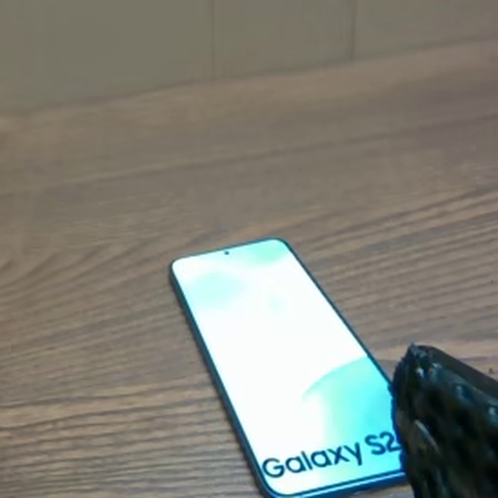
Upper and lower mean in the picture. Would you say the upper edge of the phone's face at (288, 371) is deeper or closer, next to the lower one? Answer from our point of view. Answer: deeper
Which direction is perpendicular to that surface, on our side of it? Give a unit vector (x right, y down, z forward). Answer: [0.00, -0.78, -0.62]
